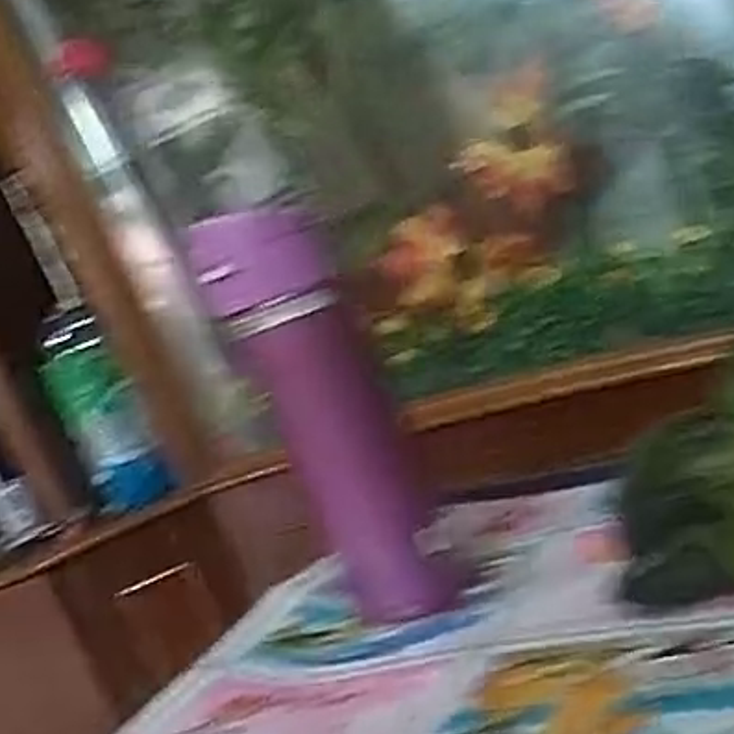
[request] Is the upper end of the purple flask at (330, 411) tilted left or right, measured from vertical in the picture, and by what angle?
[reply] 23 degrees left
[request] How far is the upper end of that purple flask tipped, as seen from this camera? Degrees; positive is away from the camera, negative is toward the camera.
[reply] -5
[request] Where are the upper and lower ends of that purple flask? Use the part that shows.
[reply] (236, 208) and (415, 619)
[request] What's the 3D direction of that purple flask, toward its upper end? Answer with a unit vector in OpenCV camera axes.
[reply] x=-0.36, y=-0.93, z=-0.07
